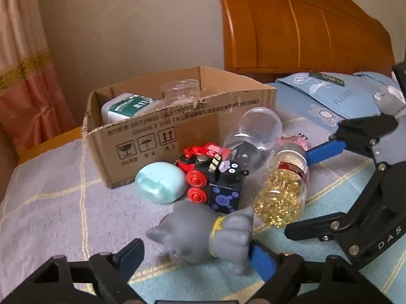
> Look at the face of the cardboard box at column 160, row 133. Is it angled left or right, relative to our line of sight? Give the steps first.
Normal (right, down, forward): (0.45, 0.47, -0.76)
Result: right
